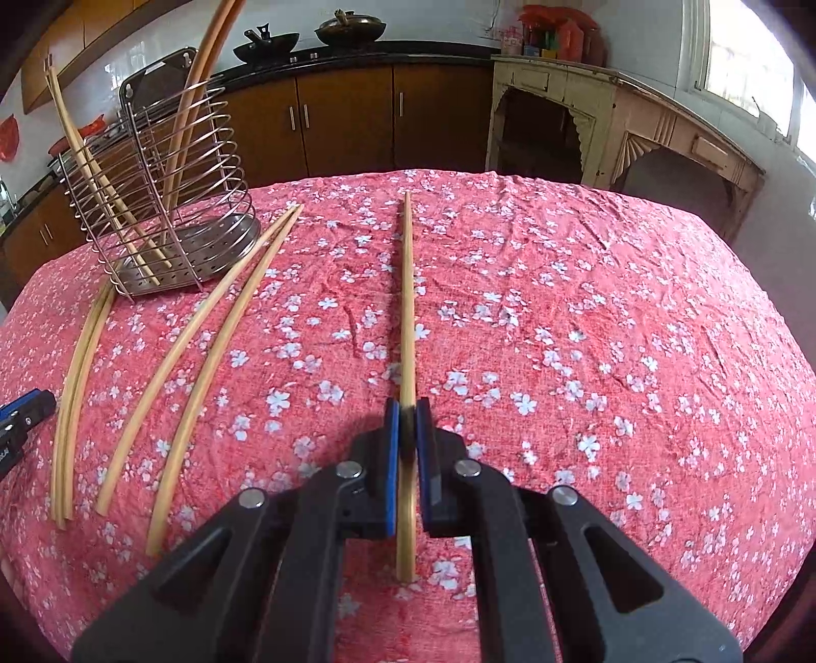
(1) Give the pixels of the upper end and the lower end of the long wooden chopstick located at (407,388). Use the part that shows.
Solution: (407,192) and (407,582)
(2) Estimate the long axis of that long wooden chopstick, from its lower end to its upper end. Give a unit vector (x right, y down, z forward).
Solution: (0.00, -0.76, 0.65)
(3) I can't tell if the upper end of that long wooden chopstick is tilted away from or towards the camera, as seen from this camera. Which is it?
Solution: away
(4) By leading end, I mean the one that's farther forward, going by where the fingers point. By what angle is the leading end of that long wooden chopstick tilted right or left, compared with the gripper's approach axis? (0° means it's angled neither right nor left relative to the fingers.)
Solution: 0 degrees
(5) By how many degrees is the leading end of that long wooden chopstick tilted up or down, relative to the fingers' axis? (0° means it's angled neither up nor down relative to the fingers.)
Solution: 35 degrees up
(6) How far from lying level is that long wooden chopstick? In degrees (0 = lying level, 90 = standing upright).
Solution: 0 degrees
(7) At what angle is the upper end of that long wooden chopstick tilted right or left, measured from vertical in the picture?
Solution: 0 degrees
